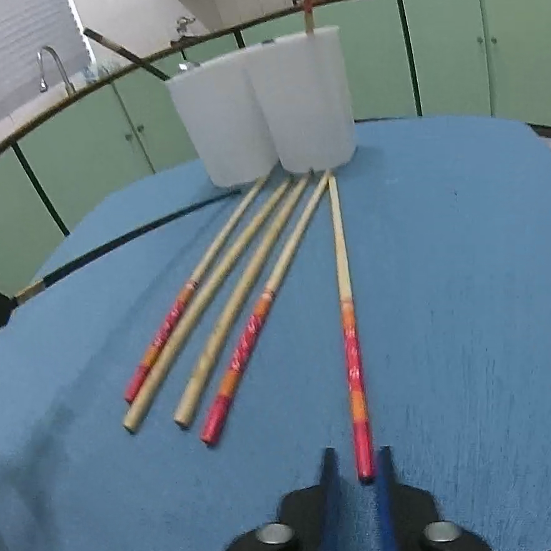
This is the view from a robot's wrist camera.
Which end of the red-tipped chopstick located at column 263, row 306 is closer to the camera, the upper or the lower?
Lower
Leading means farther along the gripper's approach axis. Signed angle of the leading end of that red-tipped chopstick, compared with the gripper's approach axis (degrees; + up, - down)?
39
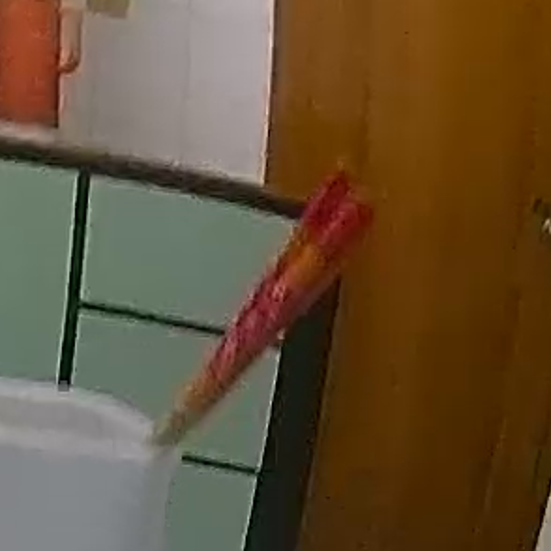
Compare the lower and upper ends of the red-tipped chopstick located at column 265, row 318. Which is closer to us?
Upper
